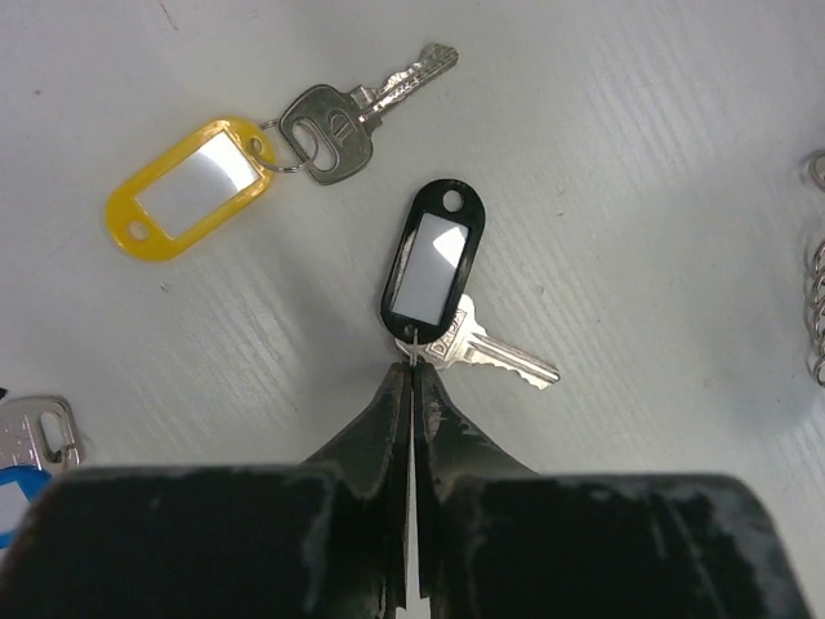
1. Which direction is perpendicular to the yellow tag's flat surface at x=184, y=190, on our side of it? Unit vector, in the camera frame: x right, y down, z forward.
[0.10, 0.25, -0.96]
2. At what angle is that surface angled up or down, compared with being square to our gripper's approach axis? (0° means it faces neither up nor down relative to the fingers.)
up by 36°
